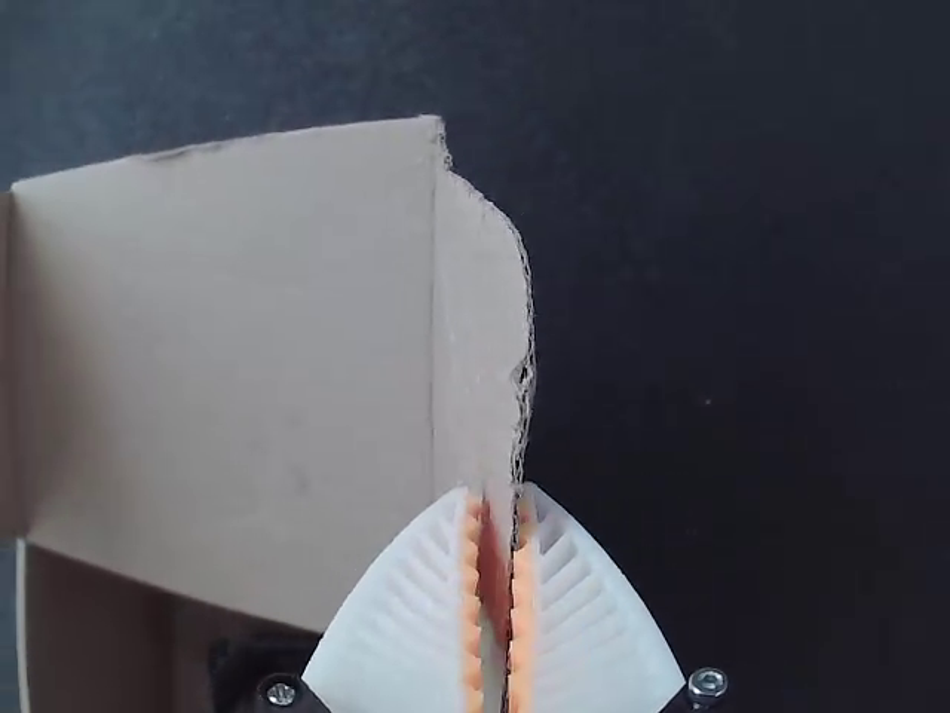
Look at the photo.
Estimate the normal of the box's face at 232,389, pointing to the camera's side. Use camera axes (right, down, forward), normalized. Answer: [-0.36, 0.06, -0.93]
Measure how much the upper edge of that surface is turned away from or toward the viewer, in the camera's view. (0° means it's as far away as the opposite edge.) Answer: Toward the viewer by 7 deg.
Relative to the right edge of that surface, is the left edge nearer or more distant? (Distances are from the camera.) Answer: More distant.
